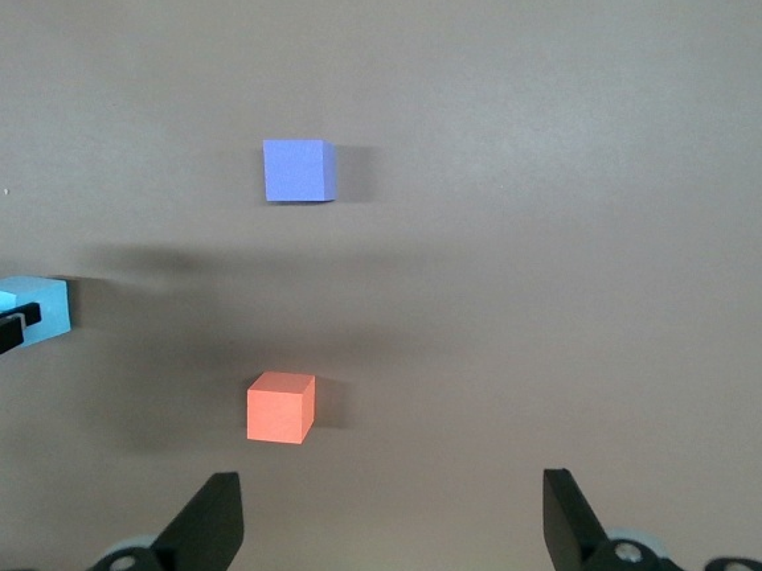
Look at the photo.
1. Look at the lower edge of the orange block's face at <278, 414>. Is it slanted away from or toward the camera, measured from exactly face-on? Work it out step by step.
Normal (right, down, forward): x=-0.13, y=0.16, z=-0.98
Result: away from the camera
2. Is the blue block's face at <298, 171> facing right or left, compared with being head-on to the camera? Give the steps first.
Normal (right, down, forward): x=-0.13, y=0.23, z=-0.96
Result: left
